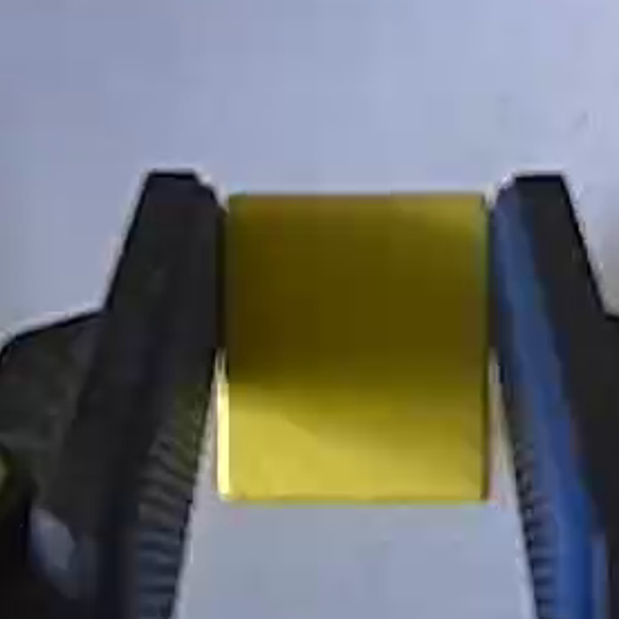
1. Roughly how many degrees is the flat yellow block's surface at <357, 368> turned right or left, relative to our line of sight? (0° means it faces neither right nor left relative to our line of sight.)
2 degrees right
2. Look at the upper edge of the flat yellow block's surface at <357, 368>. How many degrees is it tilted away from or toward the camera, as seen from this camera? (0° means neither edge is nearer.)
28 degrees toward
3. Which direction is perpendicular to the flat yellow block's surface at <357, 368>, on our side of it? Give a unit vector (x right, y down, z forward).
(0.00, 0.43, -0.90)
